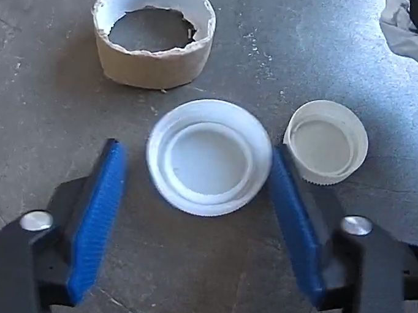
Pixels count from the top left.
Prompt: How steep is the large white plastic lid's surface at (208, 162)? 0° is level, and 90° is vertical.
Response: 10 deg

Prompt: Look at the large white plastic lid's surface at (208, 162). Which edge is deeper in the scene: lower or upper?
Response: Upper

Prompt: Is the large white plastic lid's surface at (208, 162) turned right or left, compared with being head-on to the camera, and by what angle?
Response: Left by 1 deg

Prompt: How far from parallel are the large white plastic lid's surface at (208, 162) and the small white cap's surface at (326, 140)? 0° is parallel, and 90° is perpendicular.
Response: 10 deg

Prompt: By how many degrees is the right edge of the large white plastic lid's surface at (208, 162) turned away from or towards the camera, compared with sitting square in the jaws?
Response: Towards by 4 deg

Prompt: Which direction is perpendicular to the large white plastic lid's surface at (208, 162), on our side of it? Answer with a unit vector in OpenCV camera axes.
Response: [-0.02, -0.27, -0.96]

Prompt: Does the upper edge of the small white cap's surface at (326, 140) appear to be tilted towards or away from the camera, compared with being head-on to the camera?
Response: Away

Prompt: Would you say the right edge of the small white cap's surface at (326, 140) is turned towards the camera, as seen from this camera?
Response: No

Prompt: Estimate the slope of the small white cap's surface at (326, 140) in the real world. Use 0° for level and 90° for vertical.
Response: 0 deg

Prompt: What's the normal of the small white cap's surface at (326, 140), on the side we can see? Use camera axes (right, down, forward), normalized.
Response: [0.09, -0.40, -0.91]

